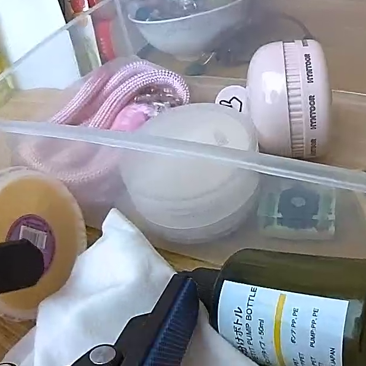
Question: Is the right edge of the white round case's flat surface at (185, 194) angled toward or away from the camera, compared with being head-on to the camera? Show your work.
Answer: Normal (right, down, forward): x=-0.43, y=0.76, z=-0.49
Result: Toward the camera.

